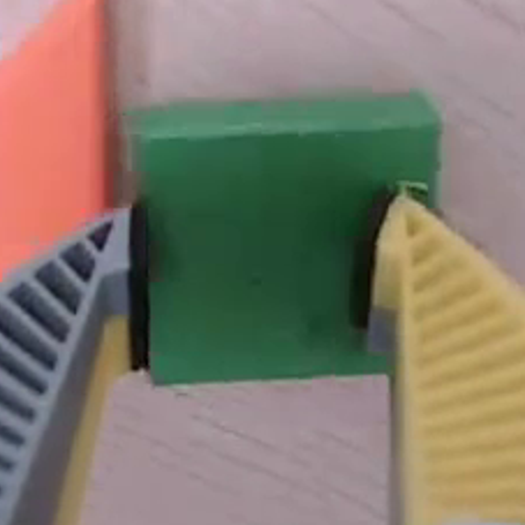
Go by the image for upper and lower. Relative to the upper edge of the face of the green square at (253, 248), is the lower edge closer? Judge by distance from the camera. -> no
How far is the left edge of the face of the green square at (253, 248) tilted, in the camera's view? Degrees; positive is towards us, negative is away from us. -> 4
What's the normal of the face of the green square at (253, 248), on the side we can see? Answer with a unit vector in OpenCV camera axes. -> (0.08, 0.51, -0.86)
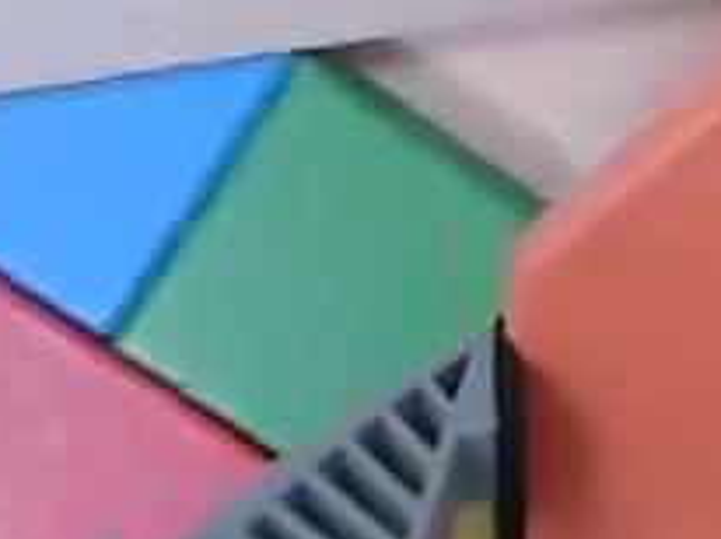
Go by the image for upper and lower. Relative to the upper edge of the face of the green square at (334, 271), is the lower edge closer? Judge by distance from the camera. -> no
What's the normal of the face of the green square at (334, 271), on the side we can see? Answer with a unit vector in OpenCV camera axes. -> (-0.12, 0.28, -0.95)
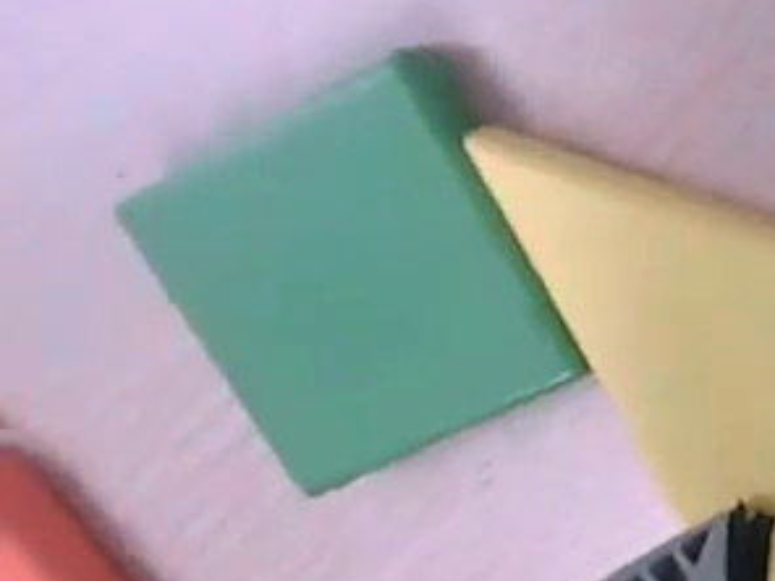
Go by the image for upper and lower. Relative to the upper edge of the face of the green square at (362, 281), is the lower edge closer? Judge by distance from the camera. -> no
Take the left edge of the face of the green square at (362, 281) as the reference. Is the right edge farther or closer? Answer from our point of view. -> closer
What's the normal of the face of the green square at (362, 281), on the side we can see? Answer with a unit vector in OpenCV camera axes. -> (-0.40, 0.35, -0.85)
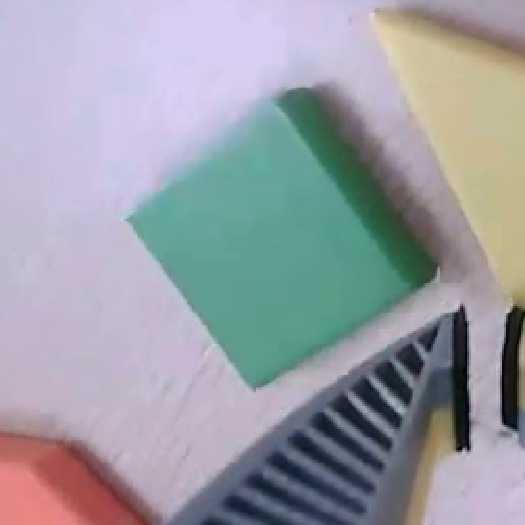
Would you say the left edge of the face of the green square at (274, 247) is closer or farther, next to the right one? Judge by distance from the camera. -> farther
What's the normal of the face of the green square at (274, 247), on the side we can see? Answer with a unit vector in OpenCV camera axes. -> (-0.48, 0.30, -0.82)
